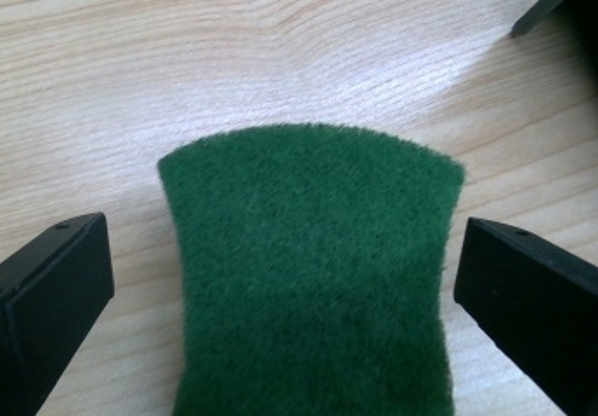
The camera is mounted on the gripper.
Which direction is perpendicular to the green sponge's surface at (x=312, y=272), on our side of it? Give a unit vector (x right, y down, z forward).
(0.10, -0.16, -0.98)
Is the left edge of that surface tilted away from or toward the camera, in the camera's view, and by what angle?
Toward by 8°
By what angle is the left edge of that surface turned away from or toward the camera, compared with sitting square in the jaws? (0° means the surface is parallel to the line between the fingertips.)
Away by 2°
